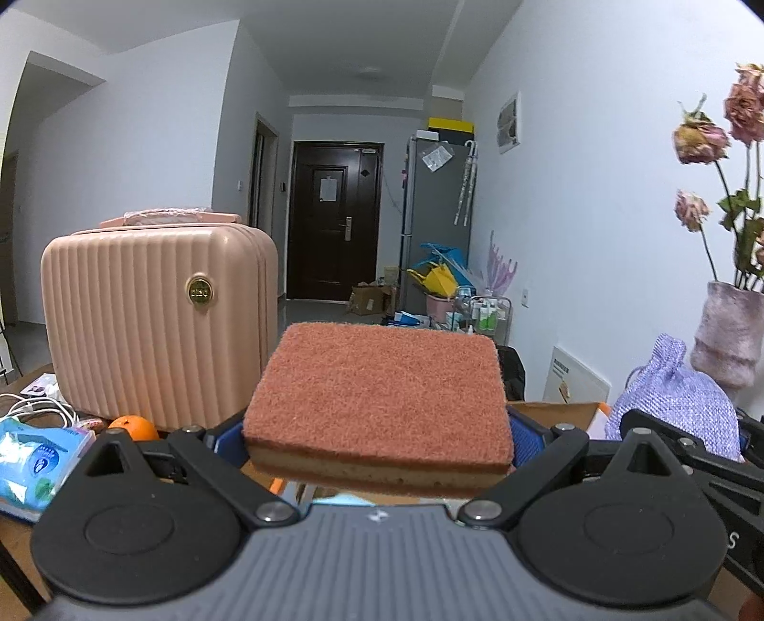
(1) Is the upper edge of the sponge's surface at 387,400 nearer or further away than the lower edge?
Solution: Further away
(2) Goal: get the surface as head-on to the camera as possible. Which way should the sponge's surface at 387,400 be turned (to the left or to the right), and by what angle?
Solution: Turn it left by 3 degrees
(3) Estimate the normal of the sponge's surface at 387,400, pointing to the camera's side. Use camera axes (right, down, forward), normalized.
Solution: (0.03, -0.82, -0.56)
